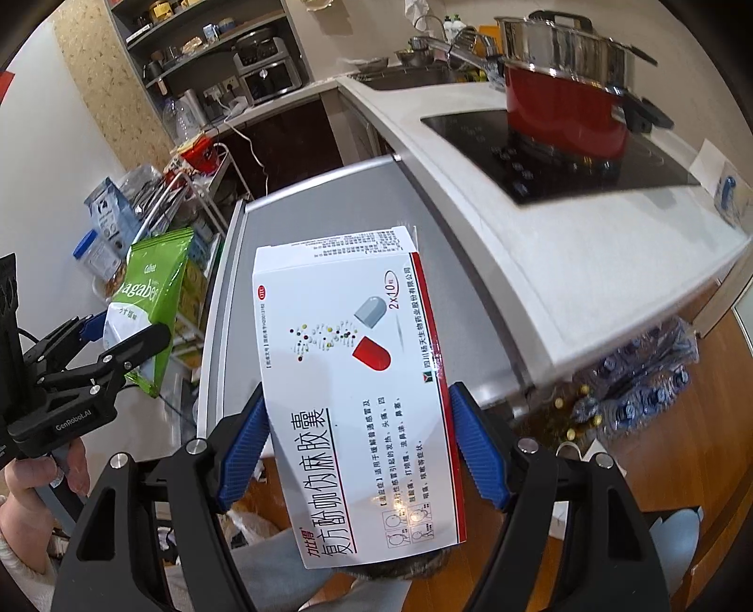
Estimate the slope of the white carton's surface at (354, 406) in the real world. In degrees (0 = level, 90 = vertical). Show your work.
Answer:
Normal (right, down, forward): x=0.10, y=-0.27, z=-0.96
Up: x=-0.19, y=-0.58, z=-0.79
Result: 26 degrees
